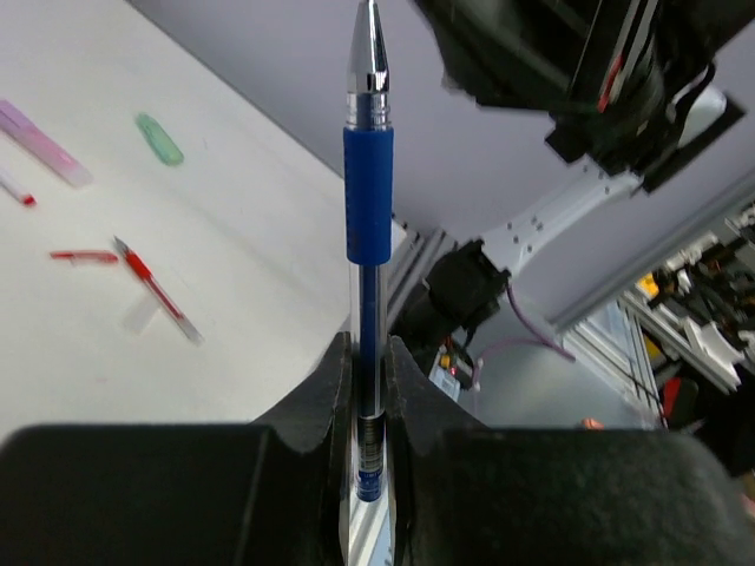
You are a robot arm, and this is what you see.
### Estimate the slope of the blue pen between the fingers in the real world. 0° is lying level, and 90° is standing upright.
55°

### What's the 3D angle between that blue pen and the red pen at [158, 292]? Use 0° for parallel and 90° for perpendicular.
53°

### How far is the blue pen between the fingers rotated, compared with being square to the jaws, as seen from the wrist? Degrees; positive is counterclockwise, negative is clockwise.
1

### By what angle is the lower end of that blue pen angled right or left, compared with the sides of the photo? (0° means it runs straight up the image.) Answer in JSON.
{"direction": "right", "degrees": 1}

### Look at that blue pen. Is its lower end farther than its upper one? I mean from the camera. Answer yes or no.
yes

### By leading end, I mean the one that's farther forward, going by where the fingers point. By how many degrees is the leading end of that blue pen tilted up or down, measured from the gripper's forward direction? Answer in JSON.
{"direction": "up", "degrees": 69}

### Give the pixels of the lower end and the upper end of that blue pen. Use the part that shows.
[371, 501] and [365, 0]

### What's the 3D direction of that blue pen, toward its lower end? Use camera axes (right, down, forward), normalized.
x=0.00, y=0.88, z=0.48

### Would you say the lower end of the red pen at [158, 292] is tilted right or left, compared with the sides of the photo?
right

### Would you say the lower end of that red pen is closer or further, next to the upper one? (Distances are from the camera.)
closer

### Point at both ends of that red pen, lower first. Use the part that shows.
[199, 343] and [114, 237]

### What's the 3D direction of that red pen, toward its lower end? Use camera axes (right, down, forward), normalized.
x=0.66, y=0.75, z=-0.11

